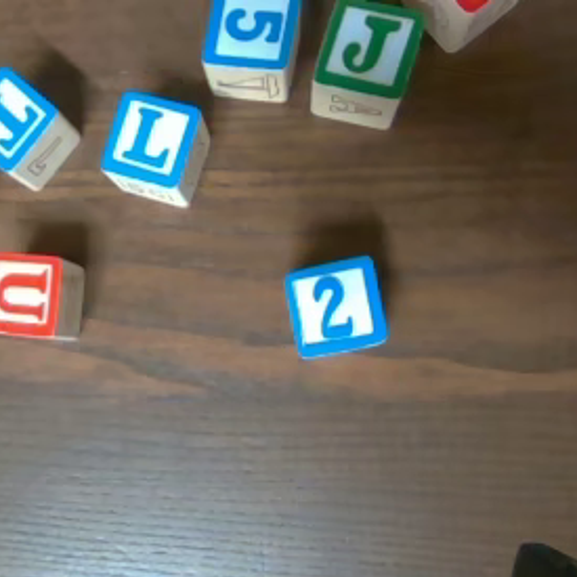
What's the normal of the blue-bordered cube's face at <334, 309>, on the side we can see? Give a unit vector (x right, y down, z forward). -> x=-0.03, y=-0.10, z=-0.99
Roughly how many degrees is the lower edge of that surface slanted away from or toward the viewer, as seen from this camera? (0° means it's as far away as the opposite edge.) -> 4 degrees toward
